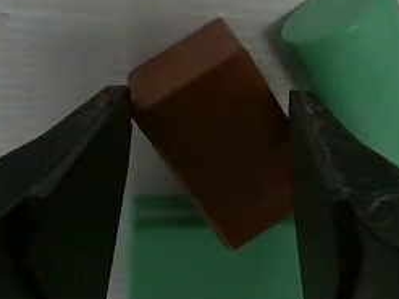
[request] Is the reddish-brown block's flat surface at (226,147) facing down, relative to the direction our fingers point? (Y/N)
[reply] N
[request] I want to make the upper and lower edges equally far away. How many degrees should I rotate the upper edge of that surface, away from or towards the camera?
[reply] Turn it away from the camera by 25°.
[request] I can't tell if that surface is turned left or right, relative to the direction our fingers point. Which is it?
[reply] Right.
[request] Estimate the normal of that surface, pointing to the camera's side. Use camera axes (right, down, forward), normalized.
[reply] (0.11, 0.43, -0.90)
